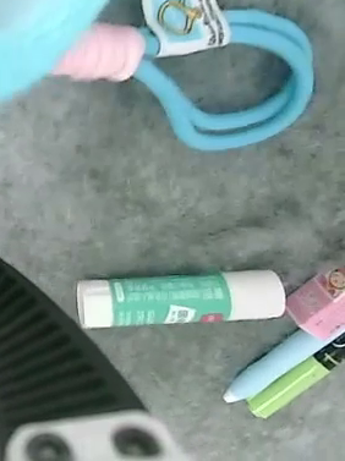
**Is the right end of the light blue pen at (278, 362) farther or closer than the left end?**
Closer

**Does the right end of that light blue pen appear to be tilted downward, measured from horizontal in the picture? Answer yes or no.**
No

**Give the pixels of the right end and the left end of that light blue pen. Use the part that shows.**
(334, 323) and (224, 399)

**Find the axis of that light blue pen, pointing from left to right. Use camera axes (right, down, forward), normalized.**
x=0.69, y=-0.66, z=-0.29

